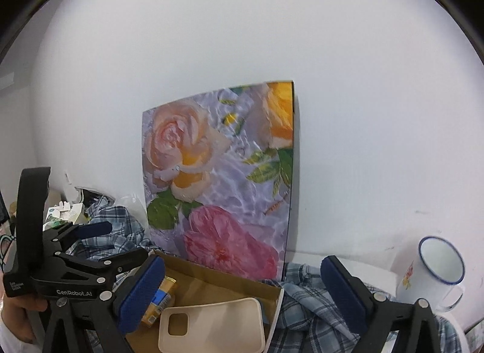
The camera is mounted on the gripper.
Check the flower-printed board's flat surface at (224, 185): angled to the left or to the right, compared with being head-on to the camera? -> left
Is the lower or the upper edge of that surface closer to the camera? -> upper
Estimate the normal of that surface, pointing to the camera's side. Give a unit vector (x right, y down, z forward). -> x=-0.42, y=0.11, z=-0.90
